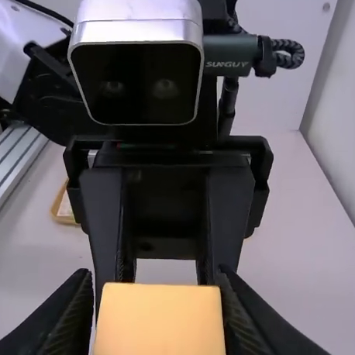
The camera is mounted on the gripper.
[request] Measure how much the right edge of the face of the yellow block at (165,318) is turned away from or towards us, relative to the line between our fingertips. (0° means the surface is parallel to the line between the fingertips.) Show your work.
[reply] Normal (right, down, forward): [0.00, -0.63, -0.78]
Line between the fingertips: [1.00, -0.01, 0.08]
Result: towards us by 3°
